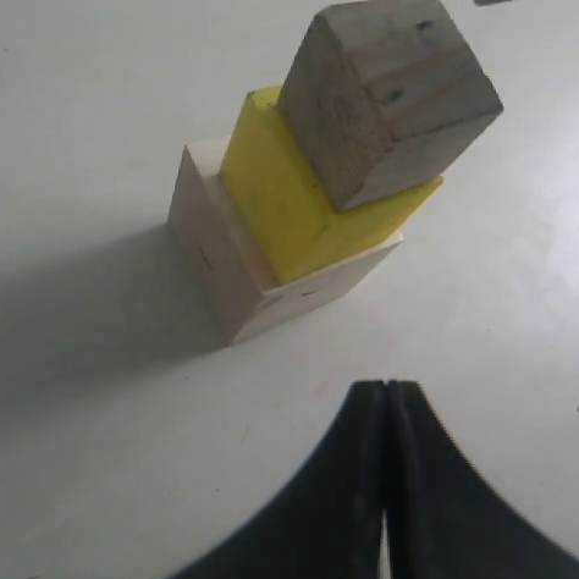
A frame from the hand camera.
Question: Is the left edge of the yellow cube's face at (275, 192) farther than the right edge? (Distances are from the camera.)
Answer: Yep

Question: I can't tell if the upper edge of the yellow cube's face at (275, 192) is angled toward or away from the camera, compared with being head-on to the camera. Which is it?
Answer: Toward

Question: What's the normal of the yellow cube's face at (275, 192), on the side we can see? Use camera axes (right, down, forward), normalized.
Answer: [-0.83, 0.37, -0.42]

